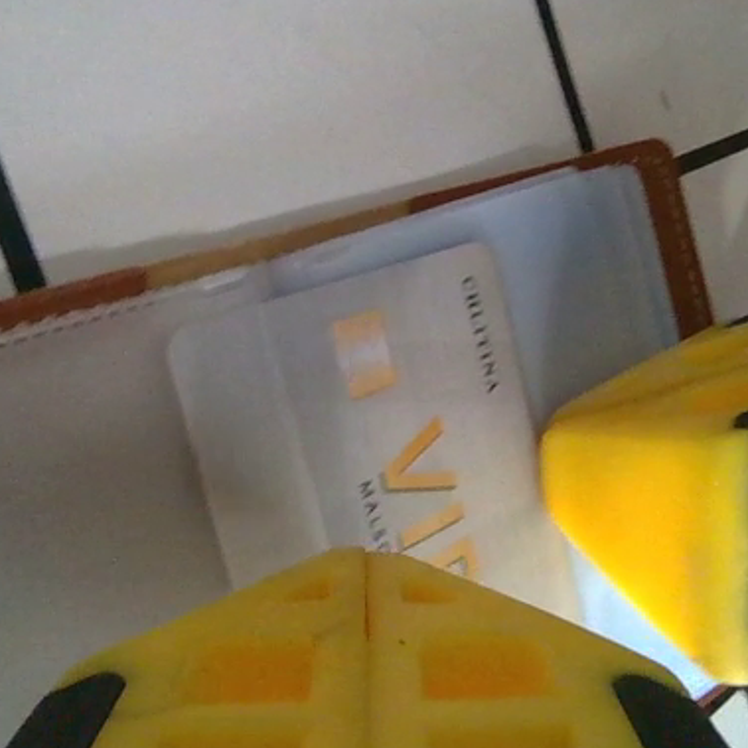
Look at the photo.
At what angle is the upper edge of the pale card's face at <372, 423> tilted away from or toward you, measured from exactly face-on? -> 3 deg toward.
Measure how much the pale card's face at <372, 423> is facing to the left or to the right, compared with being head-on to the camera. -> 29 deg right.
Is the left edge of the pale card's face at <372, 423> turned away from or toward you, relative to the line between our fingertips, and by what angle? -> 27 deg toward.
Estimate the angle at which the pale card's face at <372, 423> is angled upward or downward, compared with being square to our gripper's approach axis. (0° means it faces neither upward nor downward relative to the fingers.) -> 31 deg up.
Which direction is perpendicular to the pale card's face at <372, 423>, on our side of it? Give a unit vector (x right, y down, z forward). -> [0.48, 0.00, -0.87]
